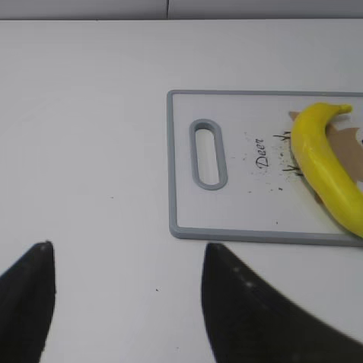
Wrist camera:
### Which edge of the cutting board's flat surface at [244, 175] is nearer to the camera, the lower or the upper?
Lower

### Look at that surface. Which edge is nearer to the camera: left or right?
Left

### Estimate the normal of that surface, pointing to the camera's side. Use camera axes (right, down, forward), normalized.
x=0.11, y=-0.59, z=-0.80

